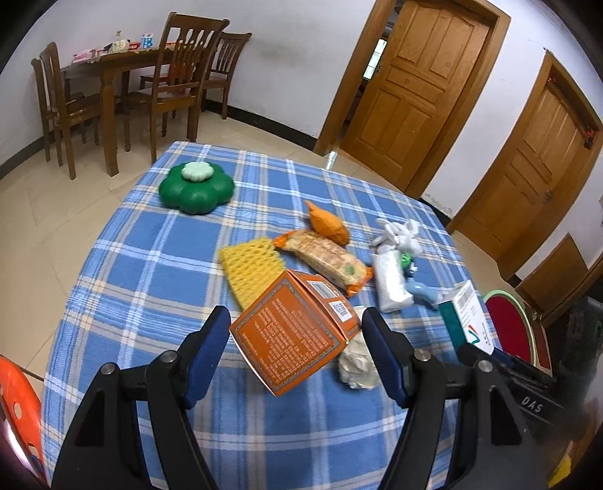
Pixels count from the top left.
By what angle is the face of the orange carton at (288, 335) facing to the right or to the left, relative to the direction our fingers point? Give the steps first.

Normal (right, down, forward): x=-0.33, y=-0.20, z=-0.92
Fingers: x=-0.02, y=-0.25, z=0.97
Result: Left by 23 degrees.

